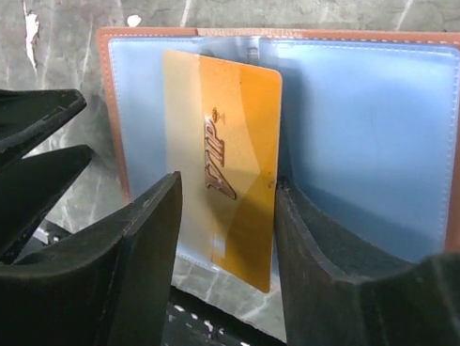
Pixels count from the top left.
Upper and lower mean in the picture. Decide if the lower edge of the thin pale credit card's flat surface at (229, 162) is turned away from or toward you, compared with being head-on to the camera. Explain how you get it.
Normal (right, down, forward): (-0.65, 0.32, -0.68)
Result: Away from me.
